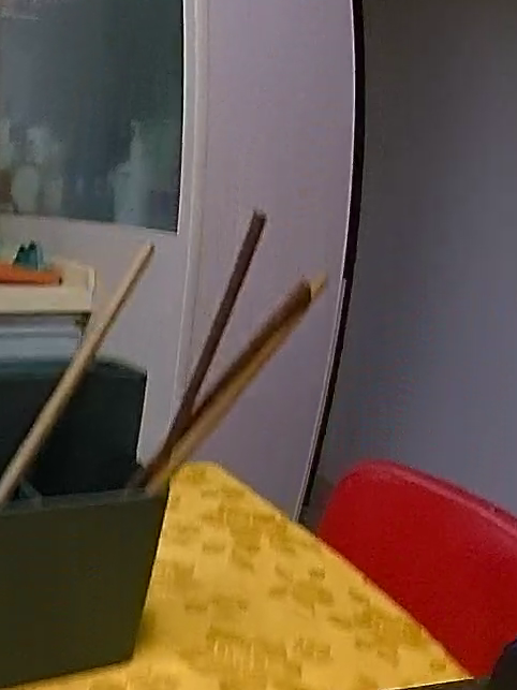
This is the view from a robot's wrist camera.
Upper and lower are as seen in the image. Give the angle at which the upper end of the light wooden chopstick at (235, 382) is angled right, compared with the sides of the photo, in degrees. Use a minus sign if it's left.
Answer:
39
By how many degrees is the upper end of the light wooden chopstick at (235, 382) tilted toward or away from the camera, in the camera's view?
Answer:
Away from the camera by 8°.
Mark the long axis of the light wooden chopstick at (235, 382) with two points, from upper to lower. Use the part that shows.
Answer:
(320, 273) and (146, 490)
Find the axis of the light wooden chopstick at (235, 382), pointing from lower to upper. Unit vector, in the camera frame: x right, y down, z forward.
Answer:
x=0.62, y=-0.76, z=0.19
